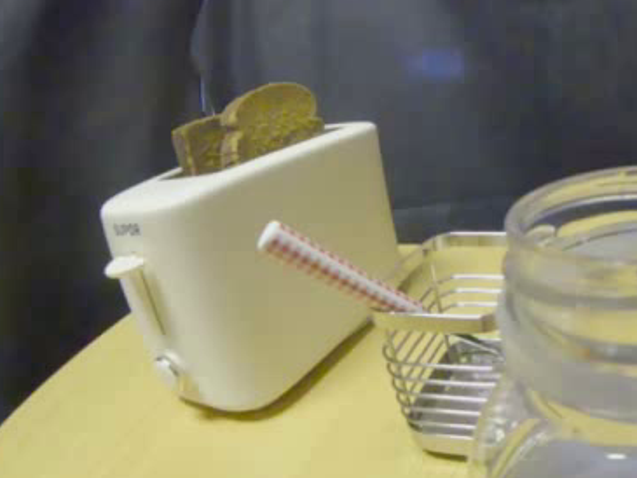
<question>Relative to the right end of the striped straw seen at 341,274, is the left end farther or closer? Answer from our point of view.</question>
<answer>closer</answer>
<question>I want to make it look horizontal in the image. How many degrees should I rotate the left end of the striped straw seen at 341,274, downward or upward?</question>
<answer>turn it downward by 28 degrees</answer>
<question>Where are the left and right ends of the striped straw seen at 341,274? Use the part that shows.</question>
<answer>263,231 and 422,315</answer>
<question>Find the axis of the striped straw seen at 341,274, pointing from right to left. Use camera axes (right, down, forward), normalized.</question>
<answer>[-0.83, -0.51, -0.24]</answer>
